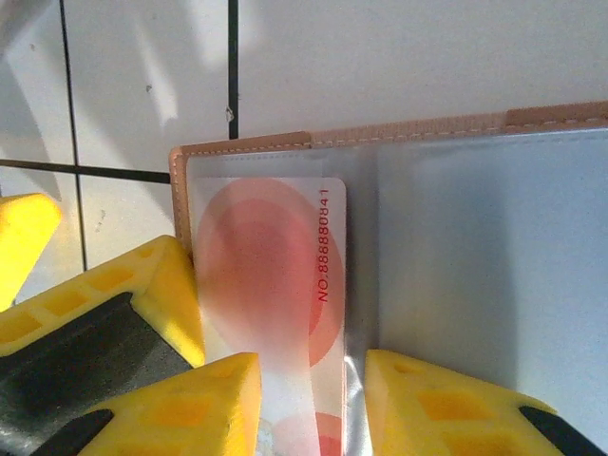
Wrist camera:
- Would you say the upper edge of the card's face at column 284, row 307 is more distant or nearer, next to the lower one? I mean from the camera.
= Nearer.
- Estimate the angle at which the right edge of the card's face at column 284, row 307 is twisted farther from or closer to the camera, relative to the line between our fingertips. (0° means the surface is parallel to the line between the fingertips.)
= 33° closer.
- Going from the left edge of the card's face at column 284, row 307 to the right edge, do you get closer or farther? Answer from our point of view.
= Closer.
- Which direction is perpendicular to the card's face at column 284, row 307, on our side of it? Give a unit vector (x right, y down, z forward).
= x=-0.55, y=0.14, z=-0.82
